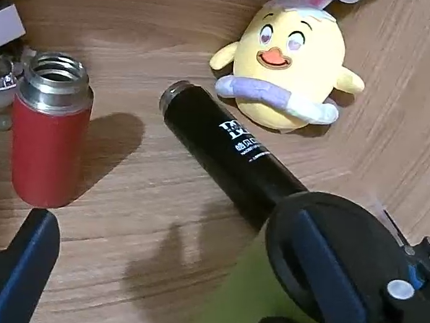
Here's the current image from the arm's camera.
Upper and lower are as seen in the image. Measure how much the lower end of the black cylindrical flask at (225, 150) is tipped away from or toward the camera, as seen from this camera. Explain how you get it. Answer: Ends: lower (279, 215); upper (169, 86)
Axis, upper to lower (right, down, forward): (0.57, 0.69, -0.45)
Result: toward the camera by 28°
